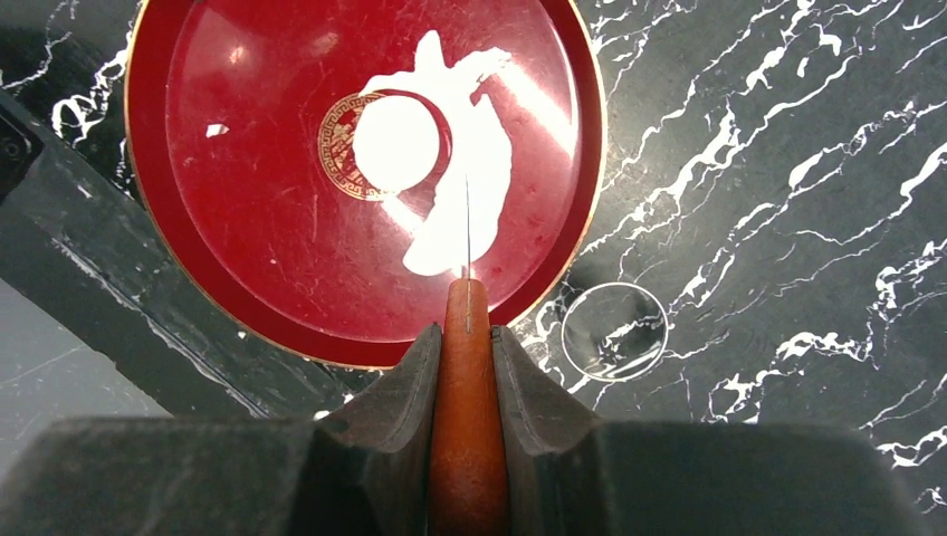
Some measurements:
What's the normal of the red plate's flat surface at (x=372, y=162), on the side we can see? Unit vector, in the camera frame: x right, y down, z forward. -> x=-0.04, y=0.26, z=-0.97
